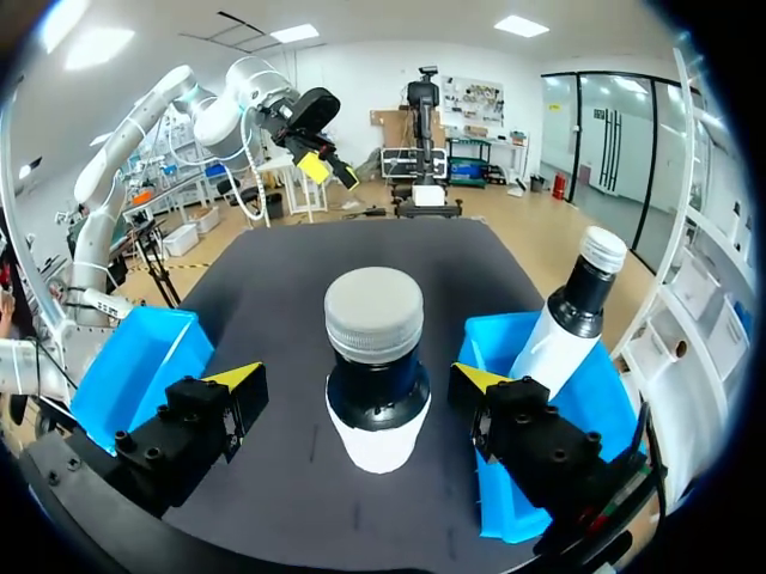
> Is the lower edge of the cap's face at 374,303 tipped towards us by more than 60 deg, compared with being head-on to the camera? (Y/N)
N
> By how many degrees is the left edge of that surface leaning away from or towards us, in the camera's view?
Away by 5 deg
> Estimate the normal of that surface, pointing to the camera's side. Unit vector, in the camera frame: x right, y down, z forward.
[-0.04, -0.74, -0.68]
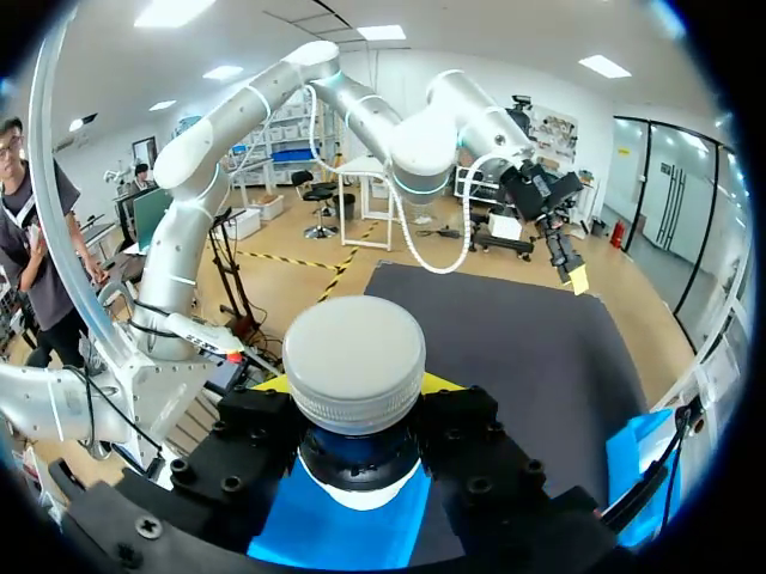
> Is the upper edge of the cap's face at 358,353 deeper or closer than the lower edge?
Deeper
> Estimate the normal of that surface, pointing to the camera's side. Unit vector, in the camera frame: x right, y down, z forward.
[0.07, -0.69, -0.72]
